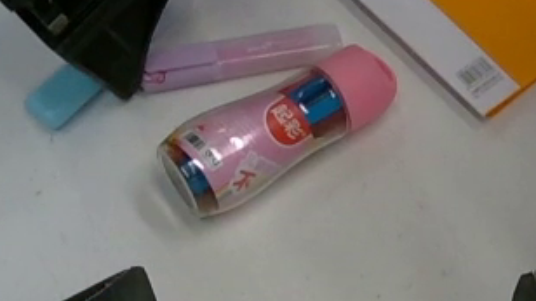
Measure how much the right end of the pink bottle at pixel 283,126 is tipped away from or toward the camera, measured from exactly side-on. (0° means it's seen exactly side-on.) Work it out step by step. Ends: right 389,66; left 175,187
Axis, left to right (right, down, forward): (0.82, -0.48, 0.32)
Result: 21 degrees away.
